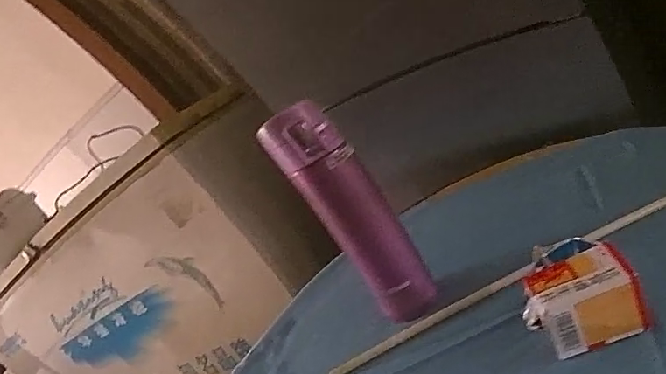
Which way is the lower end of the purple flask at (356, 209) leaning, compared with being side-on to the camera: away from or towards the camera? away
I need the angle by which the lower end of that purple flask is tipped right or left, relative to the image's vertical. right by 34 degrees
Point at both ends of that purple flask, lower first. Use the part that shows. (420, 316) and (283, 109)
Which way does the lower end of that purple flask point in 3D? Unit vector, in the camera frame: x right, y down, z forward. x=0.52, y=0.82, z=0.25
